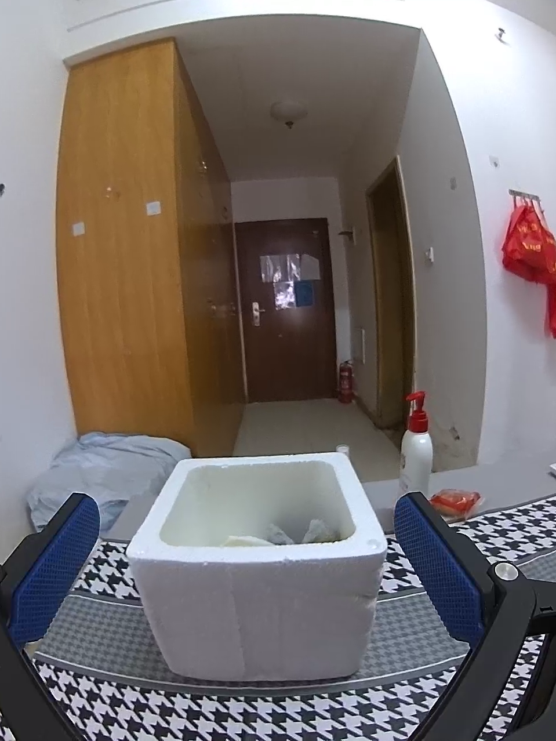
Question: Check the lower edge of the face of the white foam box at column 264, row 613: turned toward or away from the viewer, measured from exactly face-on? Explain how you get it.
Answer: Normal (right, down, forward): x=0.00, y=0.17, z=-0.99
Result: away from the viewer

